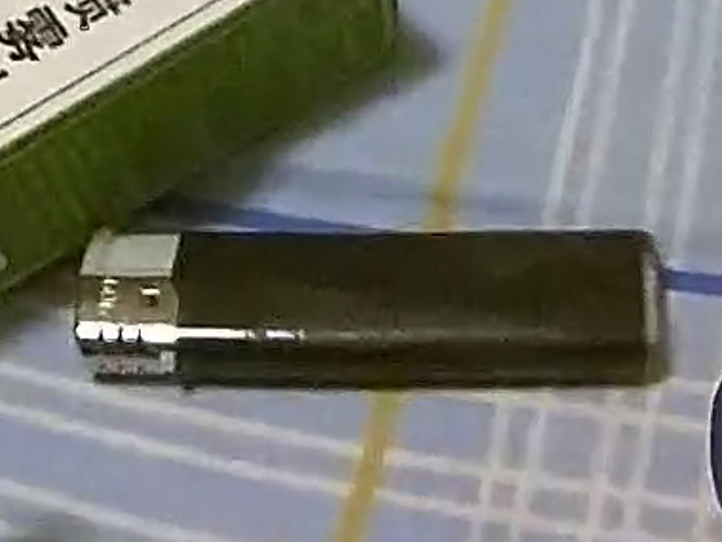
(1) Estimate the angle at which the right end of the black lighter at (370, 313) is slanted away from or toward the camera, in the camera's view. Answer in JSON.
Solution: {"direction": "toward", "degrees": 5}
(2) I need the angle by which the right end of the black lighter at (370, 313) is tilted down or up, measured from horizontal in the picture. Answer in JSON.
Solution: {"direction": "none", "degrees": 0}
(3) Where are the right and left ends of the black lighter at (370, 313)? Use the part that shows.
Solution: (666, 308) and (73, 310)
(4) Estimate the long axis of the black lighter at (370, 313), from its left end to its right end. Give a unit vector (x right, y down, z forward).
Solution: [1.00, 0.00, -0.08]
